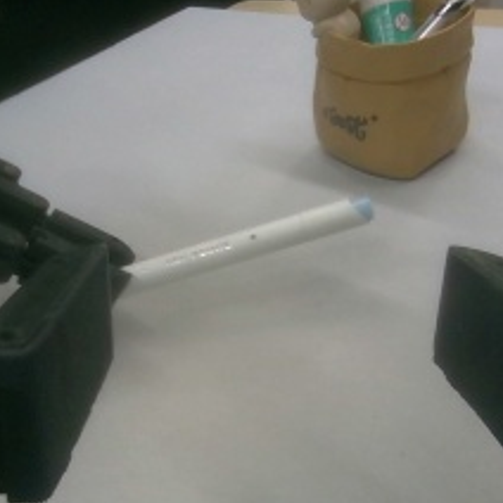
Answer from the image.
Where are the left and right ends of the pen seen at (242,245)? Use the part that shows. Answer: (114,284) and (372,206)
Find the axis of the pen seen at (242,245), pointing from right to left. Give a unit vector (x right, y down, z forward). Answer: [-0.96, 0.29, -0.01]
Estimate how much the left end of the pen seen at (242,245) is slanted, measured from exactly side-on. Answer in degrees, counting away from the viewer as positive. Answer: 0
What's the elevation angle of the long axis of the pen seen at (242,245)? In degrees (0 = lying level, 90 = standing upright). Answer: 2 degrees
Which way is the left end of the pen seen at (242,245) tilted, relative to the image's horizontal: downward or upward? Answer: downward
